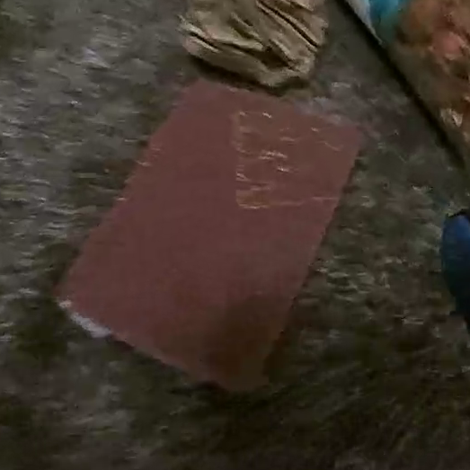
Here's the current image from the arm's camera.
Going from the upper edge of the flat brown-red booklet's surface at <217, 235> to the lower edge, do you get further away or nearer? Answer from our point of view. Nearer.
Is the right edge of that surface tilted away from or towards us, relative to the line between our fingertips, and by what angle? Towards us by 3 degrees.
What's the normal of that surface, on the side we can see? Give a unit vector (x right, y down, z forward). [0.00, -0.41, -0.91]
